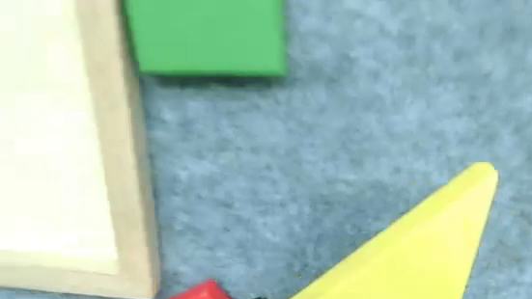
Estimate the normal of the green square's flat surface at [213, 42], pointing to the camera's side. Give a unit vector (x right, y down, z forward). x=-0.15, y=0.33, z=-0.93
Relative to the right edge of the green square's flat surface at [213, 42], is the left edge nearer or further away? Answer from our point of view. Further away.
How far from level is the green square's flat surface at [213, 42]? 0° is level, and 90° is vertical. 2 deg.
